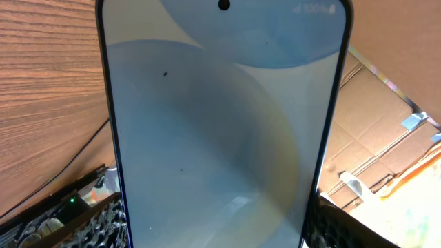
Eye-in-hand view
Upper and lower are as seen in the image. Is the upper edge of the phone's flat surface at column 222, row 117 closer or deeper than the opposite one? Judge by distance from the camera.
Closer.
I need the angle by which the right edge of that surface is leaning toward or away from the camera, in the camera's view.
0 degrees.
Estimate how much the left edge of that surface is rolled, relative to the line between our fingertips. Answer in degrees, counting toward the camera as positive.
0
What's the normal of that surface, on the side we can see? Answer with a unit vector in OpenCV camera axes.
[-0.01, 0.35, -0.94]
